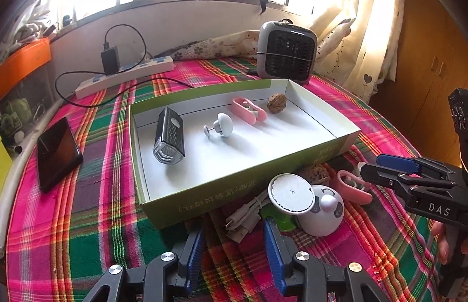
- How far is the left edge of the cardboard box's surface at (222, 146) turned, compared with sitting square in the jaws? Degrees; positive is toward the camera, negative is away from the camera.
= 4
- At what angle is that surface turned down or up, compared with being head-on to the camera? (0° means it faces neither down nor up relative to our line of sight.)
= 49 degrees up
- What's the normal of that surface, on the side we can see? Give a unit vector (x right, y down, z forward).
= [0.08, -0.73, -0.68]
